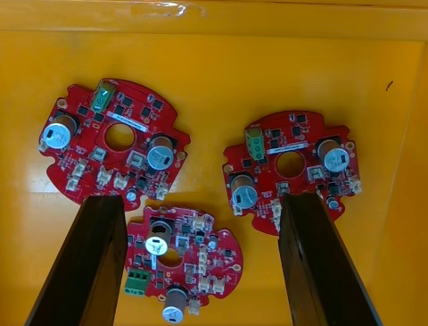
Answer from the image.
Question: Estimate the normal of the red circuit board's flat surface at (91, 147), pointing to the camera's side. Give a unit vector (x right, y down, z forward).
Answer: [0.10, 0.46, -0.88]

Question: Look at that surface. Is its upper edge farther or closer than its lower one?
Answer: Closer.

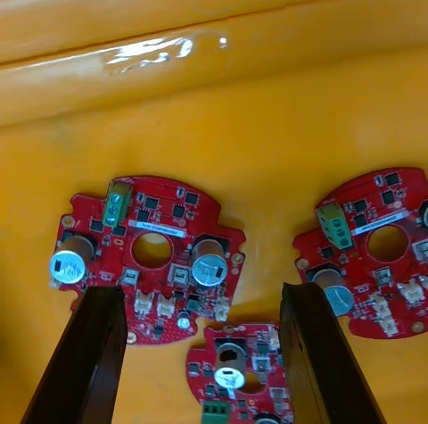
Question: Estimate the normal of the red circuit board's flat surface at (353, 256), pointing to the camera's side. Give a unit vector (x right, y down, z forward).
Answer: [-0.04, 0.39, -0.92]

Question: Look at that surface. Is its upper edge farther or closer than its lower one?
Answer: Closer.

